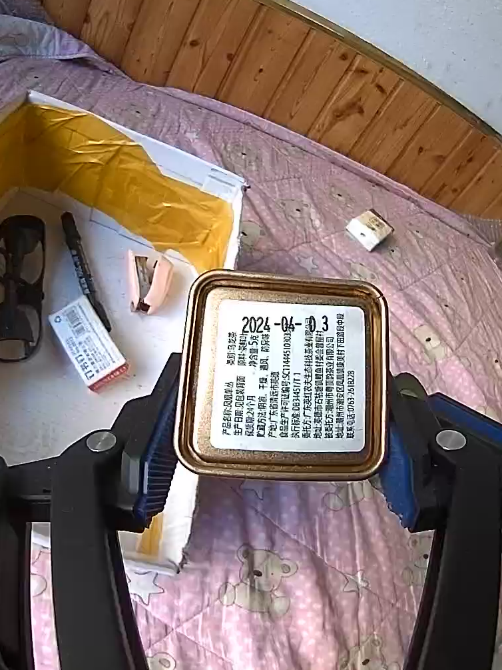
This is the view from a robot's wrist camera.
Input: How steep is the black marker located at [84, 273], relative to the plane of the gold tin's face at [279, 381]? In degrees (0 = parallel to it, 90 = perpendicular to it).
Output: 7°
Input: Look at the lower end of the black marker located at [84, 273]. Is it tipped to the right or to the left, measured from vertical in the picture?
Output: right
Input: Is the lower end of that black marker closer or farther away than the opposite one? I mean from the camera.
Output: closer
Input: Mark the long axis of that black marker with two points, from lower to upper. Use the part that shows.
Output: [107, 332] and [64, 212]
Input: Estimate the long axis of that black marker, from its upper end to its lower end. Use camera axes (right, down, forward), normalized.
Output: [0.50, 0.82, -0.28]
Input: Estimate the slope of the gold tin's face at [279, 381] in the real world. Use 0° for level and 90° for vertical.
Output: 30°
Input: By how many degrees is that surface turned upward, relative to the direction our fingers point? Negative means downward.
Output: 39
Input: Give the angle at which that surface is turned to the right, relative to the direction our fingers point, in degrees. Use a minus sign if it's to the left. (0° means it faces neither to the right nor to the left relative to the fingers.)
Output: 6
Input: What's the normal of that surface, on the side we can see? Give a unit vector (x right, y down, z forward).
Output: [0.04, -0.22, -0.97]
